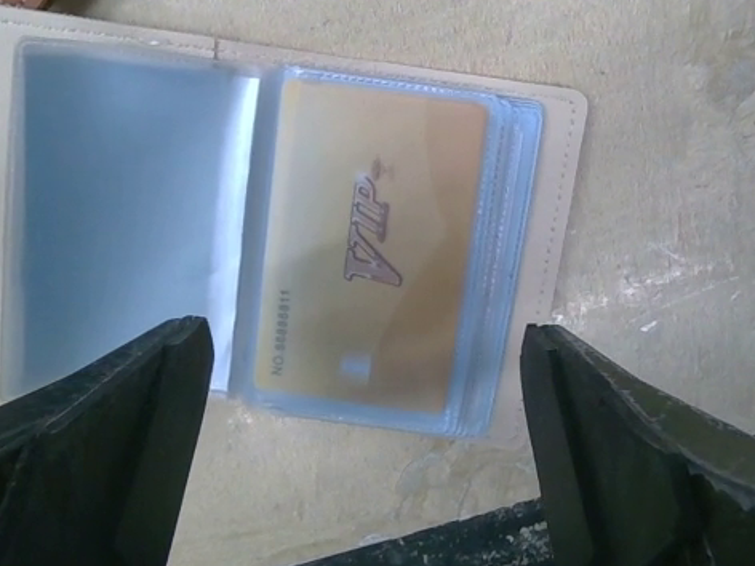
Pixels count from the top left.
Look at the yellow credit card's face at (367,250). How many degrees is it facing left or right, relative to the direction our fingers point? 3° left
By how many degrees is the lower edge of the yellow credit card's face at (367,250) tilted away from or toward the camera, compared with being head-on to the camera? 11° away
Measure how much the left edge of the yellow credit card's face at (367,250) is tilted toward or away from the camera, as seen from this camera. 4° away
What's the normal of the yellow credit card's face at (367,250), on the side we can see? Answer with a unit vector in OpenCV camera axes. x=-0.06, y=0.24, z=-0.97
